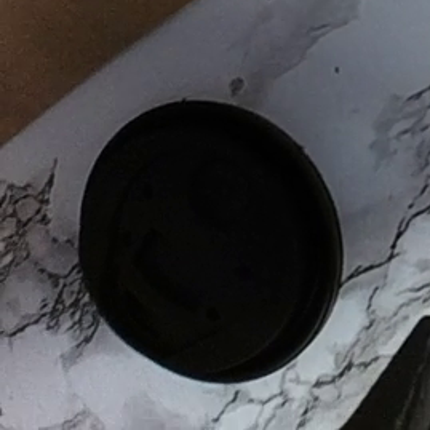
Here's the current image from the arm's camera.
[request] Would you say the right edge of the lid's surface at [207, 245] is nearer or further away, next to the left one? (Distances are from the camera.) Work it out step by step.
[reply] Normal (right, down, forward): x=-0.34, y=0.04, z=-0.94
Result: nearer
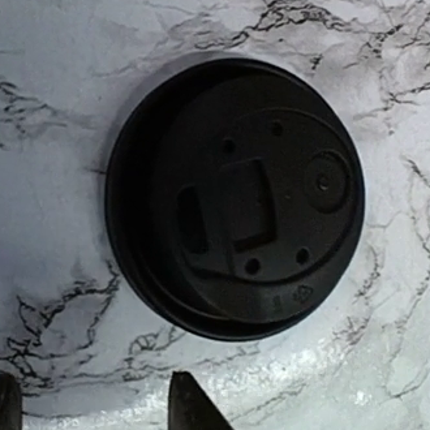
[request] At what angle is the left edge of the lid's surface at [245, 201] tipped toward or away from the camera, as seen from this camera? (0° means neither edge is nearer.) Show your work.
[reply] Normal (right, down, forward): x=0.40, y=0.00, z=-0.91
Result: 28 deg toward
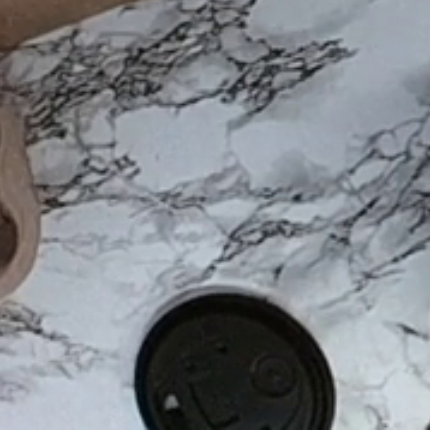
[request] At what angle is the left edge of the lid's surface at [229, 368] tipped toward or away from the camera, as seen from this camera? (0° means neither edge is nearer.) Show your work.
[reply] Normal (right, down, forward): x=-0.13, y=-0.08, z=-0.99
Result: 7 deg away
